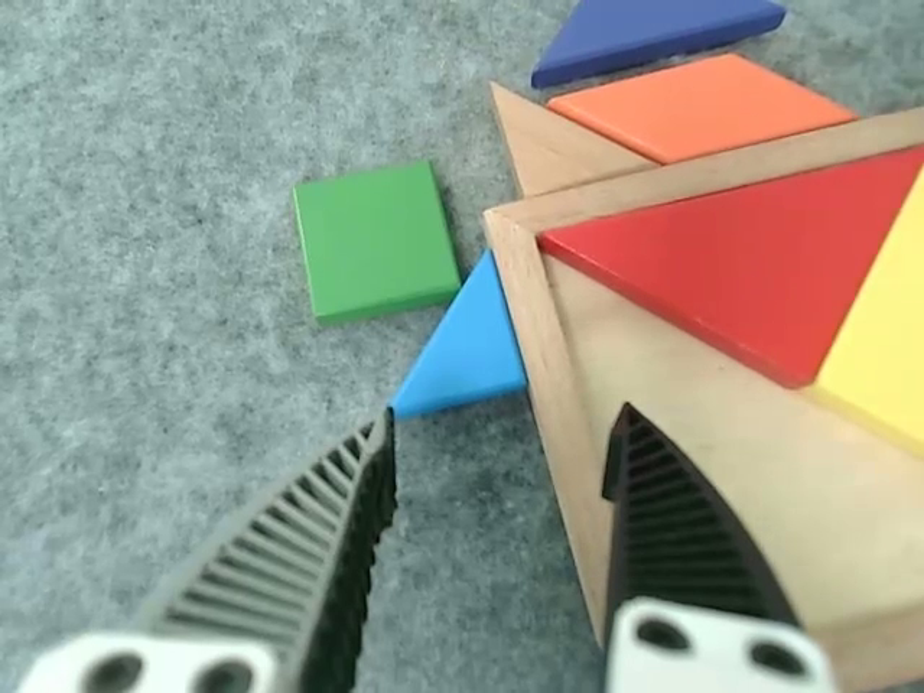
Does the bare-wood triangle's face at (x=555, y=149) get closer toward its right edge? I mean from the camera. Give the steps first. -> Normal (right, down, forward): (0.07, -0.30, -0.95)
Result: no
